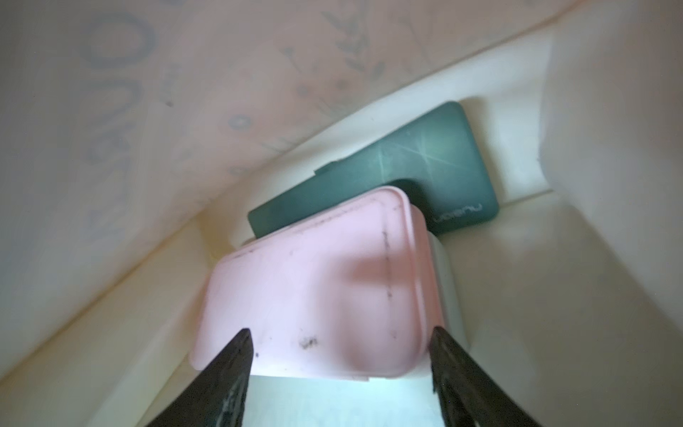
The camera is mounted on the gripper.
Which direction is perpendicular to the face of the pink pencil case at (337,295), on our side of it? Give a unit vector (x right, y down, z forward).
(-0.60, -0.32, -0.73)
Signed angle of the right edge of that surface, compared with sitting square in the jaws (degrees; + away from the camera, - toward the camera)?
-38
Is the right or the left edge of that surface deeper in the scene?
Left.
